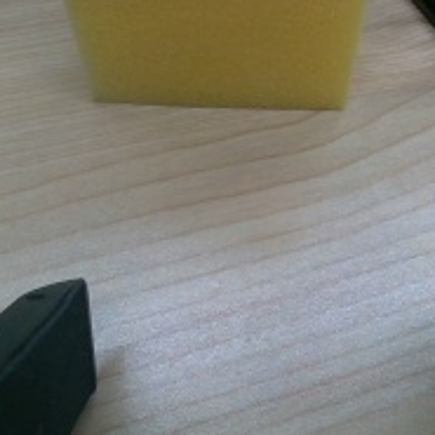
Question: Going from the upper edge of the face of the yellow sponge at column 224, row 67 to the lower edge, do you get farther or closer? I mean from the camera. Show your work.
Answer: Normal (right, down, forward): x=-0.06, y=0.80, z=-0.59
Result: farther

